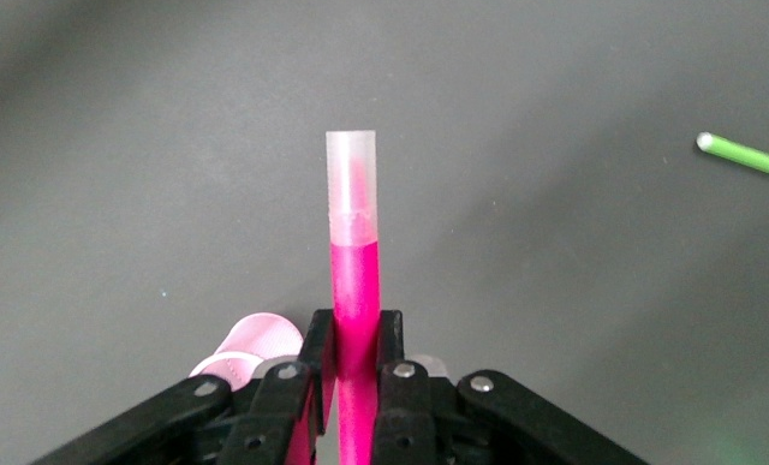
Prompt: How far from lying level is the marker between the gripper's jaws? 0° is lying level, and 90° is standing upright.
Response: 4 degrees

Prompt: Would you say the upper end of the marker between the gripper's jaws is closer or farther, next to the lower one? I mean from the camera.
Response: closer

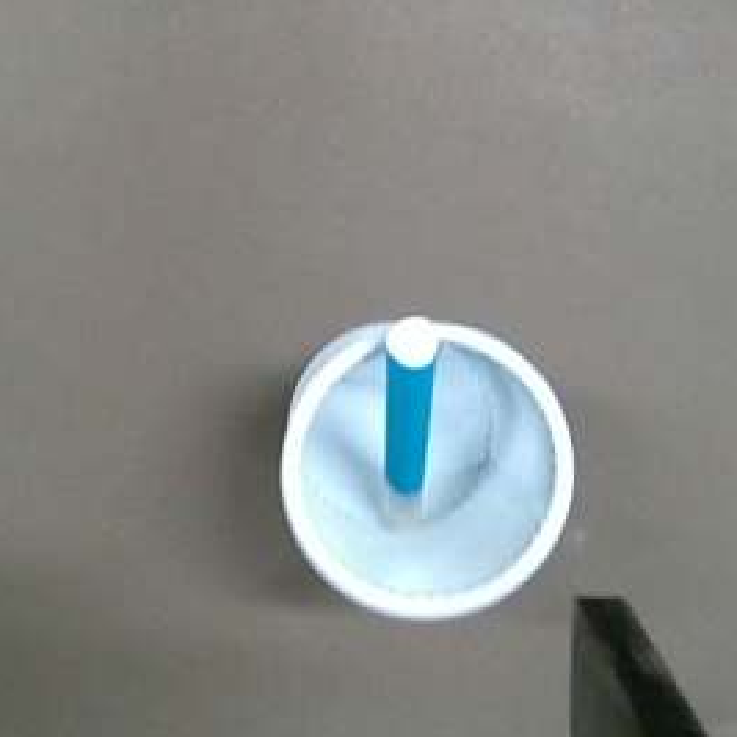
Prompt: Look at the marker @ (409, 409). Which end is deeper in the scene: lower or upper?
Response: lower

